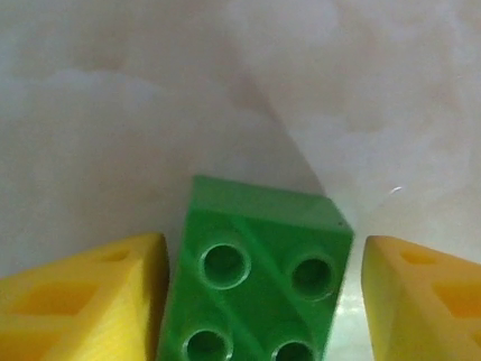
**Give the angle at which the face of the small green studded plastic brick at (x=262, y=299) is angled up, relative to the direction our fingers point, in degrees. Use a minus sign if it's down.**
21

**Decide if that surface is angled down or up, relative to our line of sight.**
down

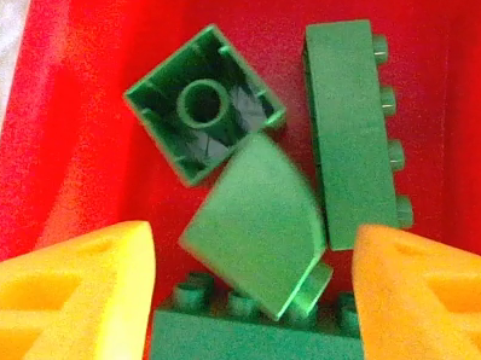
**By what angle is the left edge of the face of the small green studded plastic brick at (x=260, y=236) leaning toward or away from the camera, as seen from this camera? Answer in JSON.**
{"direction": "toward", "degrees": 3}

